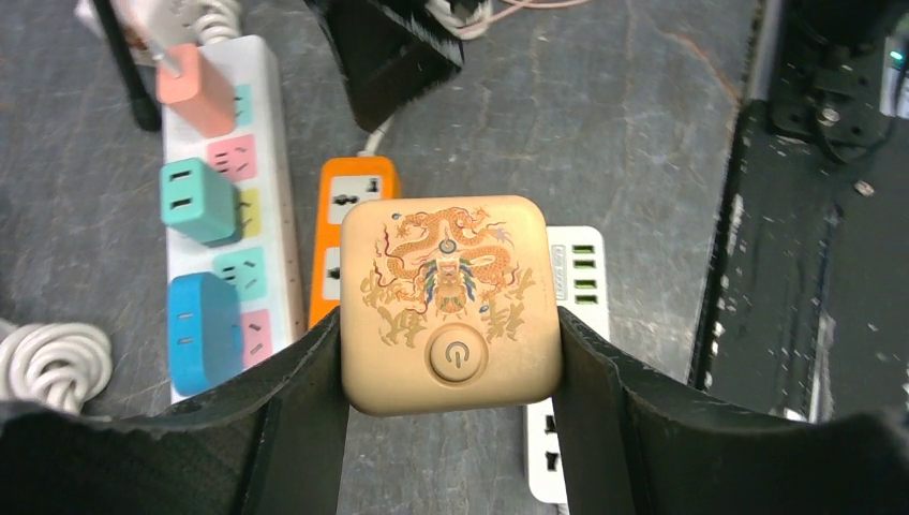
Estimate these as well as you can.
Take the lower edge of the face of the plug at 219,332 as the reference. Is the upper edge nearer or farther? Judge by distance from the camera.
farther
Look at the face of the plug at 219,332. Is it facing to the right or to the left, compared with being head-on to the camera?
right
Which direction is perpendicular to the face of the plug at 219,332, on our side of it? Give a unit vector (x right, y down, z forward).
x=0.98, y=-0.17, z=0.11
